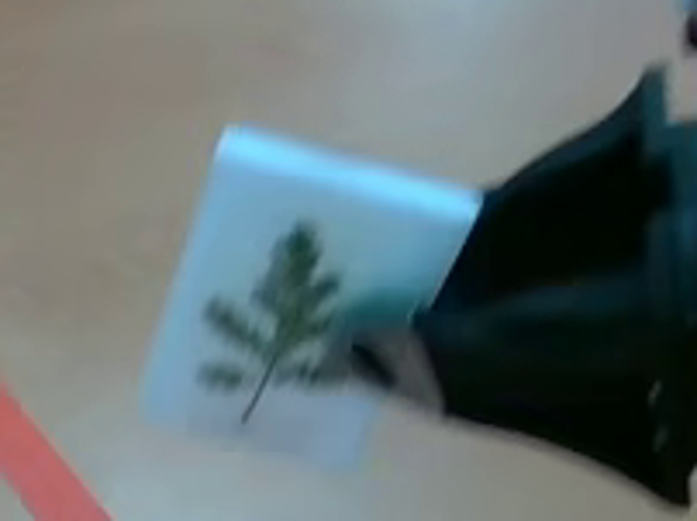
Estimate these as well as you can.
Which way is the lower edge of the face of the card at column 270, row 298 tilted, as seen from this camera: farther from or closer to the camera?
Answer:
Farther from the camera
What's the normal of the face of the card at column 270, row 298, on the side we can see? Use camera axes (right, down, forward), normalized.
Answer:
[-0.04, 0.55, -0.84]
